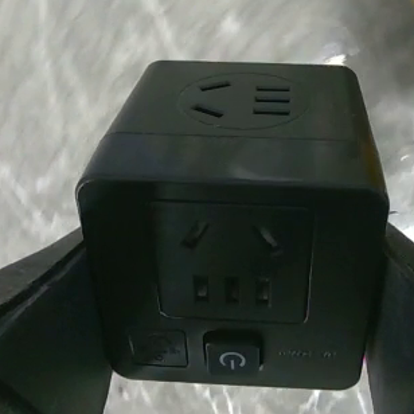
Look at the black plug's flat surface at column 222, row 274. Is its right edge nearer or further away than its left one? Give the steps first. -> Normal (right, down, forward): x=-0.20, y=0.54, z=-0.82
Result: Nearer.
